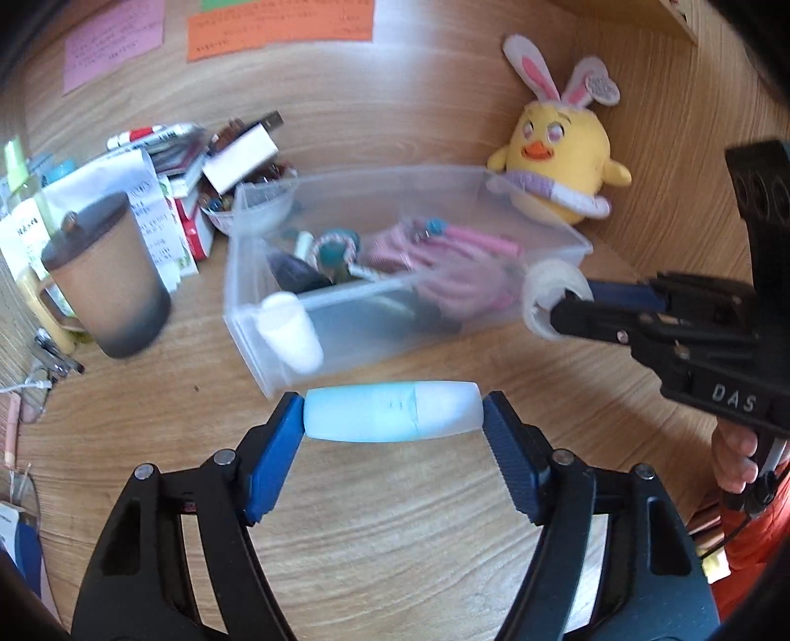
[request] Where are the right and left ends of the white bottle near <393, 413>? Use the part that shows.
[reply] <482, 406> and <303, 414>
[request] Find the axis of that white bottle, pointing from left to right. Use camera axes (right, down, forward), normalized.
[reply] x=1.00, y=-0.03, z=0.07
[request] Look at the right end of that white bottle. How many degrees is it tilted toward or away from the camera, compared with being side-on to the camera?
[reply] 3 degrees away from the camera
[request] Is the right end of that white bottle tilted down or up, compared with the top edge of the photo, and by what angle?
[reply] 3 degrees up
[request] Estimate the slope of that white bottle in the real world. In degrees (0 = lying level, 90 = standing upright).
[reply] 2 degrees
